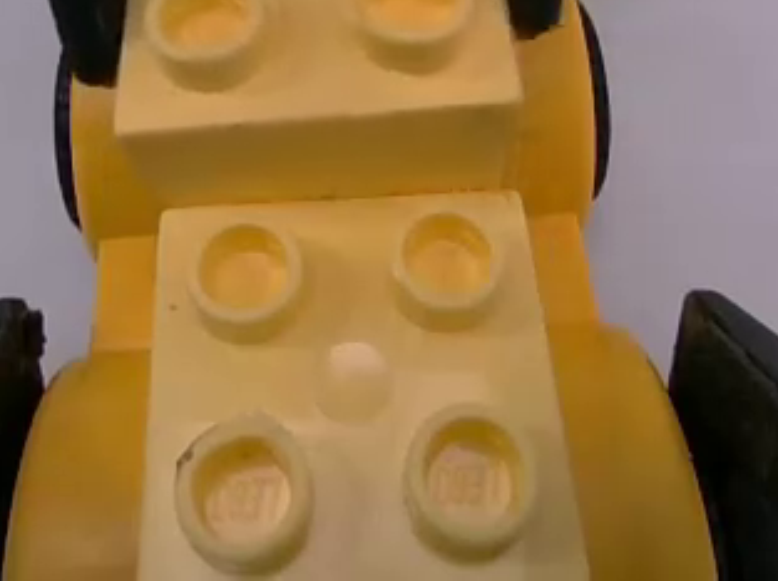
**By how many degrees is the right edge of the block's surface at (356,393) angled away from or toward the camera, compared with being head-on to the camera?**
Toward the camera by 5°.

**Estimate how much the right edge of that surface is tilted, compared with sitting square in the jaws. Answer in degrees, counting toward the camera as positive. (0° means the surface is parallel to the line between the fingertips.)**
4

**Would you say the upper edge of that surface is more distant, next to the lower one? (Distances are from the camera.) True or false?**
True.

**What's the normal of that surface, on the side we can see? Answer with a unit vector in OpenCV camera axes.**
(-0.05, -0.41, -0.91)

